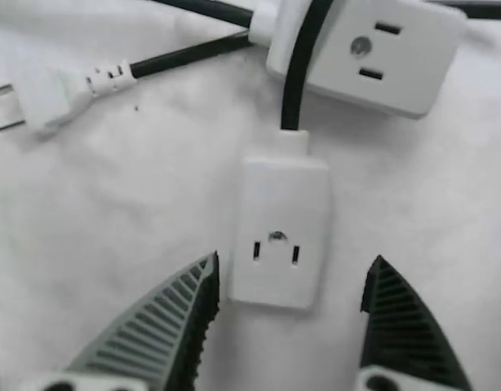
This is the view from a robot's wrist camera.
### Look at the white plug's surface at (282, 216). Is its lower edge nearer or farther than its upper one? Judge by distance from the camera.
Farther.

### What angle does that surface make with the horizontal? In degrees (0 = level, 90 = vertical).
2°.

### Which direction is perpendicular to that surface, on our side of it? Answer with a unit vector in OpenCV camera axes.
x=-0.04, y=0.22, z=-0.97

